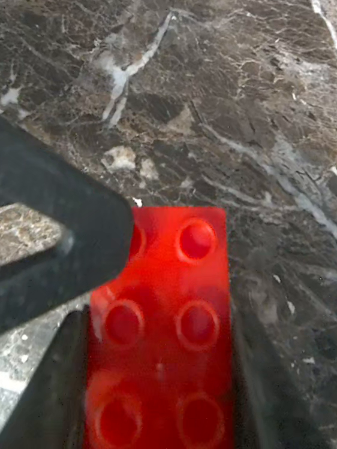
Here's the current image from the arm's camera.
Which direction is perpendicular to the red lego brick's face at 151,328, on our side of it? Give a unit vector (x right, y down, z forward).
[0.03, -0.22, -0.97]
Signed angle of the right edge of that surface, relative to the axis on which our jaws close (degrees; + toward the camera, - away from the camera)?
0
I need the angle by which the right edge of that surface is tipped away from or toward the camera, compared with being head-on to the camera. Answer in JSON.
{"direction": "none", "degrees": 0}
